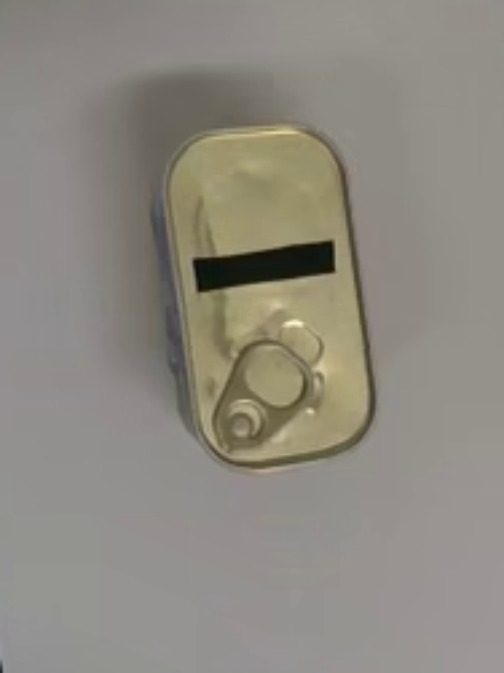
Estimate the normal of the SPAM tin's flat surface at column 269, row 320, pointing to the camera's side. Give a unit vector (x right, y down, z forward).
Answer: (0.21, -0.04, -0.98)
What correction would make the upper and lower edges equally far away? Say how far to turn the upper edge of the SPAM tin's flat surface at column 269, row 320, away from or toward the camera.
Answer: Turn it 3 deg toward the camera.
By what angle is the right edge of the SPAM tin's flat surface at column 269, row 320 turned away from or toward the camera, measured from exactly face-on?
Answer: 13 deg away from the camera.
